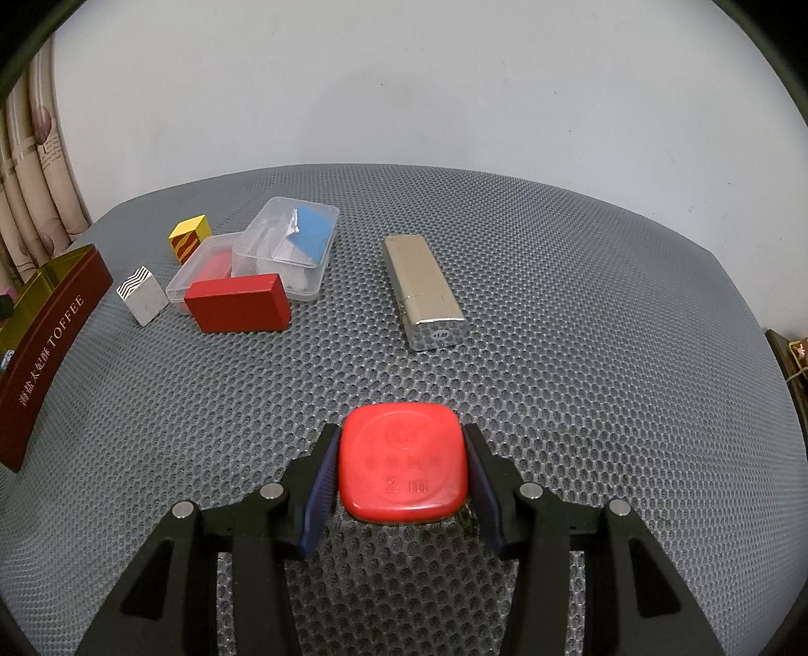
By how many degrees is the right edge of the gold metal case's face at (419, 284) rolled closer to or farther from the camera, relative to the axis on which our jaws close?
0 degrees
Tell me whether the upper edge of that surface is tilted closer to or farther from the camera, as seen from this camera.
Farther
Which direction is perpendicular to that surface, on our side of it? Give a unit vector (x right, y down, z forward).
[0.03, -0.69, -0.73]
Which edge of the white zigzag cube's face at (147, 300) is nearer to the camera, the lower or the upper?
Upper
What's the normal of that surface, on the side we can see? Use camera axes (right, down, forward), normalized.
[0.85, 0.37, -0.38]
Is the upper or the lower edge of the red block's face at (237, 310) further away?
Lower
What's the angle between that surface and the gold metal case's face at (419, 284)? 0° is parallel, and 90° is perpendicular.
86 degrees
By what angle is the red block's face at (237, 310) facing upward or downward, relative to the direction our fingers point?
31 degrees down
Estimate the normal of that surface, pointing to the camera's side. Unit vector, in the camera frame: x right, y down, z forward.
[0.02, 0.67, -0.74]
